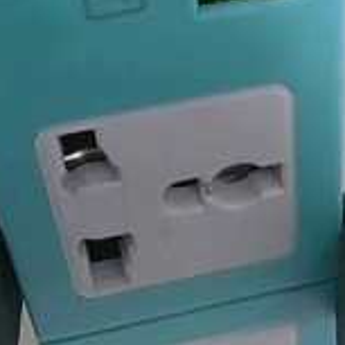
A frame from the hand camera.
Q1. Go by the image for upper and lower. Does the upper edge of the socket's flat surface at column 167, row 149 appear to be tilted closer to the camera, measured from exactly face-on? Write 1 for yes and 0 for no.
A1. 1

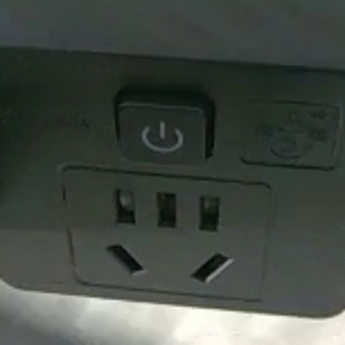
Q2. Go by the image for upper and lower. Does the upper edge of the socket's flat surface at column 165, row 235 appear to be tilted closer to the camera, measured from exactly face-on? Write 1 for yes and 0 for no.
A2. 1

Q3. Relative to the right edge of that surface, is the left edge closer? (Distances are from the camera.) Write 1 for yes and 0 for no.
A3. 0

